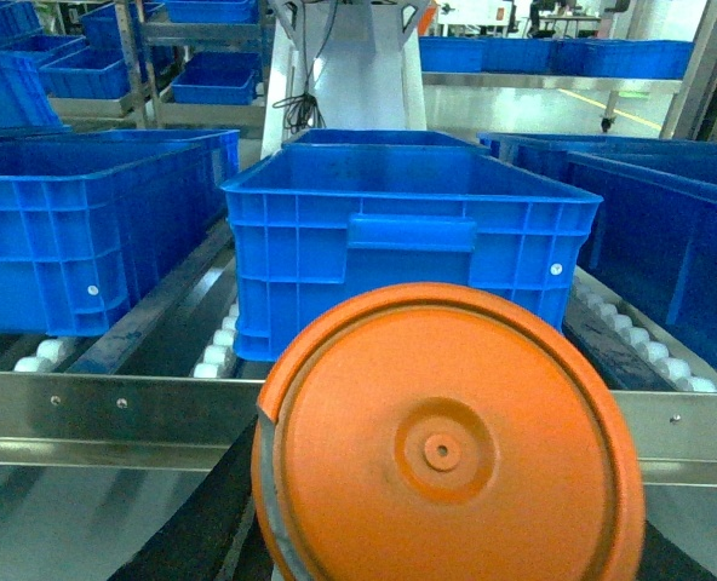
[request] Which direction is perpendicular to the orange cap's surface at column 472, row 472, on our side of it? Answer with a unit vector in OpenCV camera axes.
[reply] [0.05, -0.16, -0.99]
